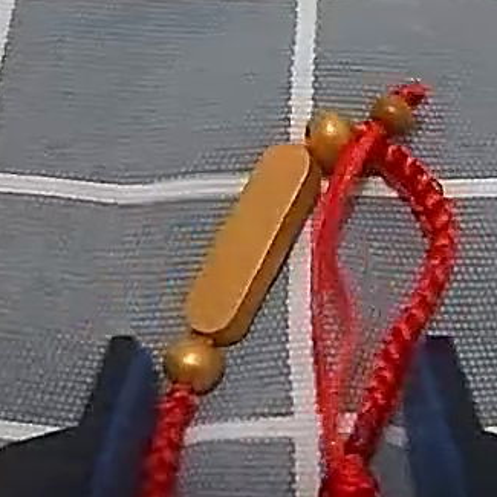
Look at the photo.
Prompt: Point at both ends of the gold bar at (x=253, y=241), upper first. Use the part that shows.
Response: (x=304, y=145) and (x=203, y=338)

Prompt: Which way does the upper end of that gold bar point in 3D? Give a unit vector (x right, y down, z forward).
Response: x=0.43, y=-0.83, z=0.35

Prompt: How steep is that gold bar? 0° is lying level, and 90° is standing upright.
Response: 0°.

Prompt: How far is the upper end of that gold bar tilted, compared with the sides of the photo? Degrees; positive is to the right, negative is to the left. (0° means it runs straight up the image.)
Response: 28

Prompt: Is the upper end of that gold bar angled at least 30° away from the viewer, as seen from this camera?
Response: No.

